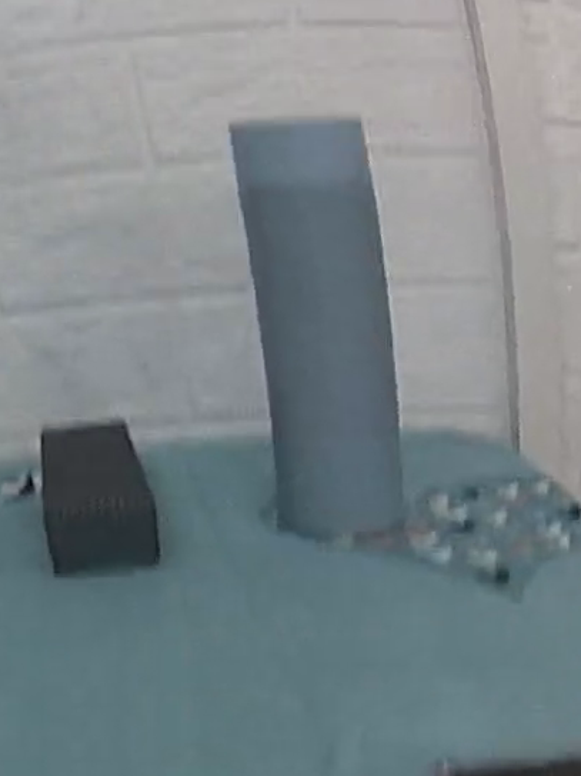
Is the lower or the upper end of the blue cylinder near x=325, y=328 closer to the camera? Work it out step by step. Ends: upper x=296, y=118; lower x=339, y=541
Axis, lower to upper (right, down, forward): x=-0.05, y=-0.98, z=-0.20
Result: the upper end
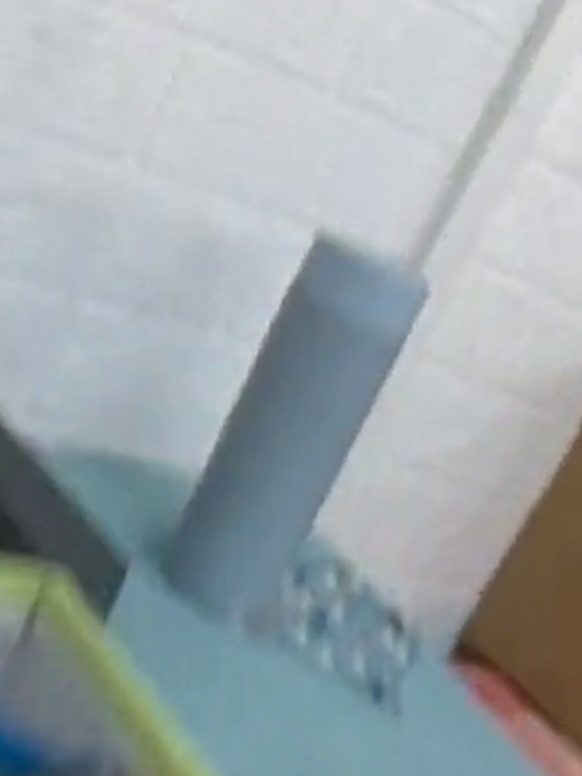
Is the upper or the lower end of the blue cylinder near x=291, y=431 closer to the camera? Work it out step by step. Ends: upper x=375, y=252; lower x=208, y=611
Axis, lower to upper (right, down, forward): x=0.40, y=-0.89, z=-0.20
Result: the upper end
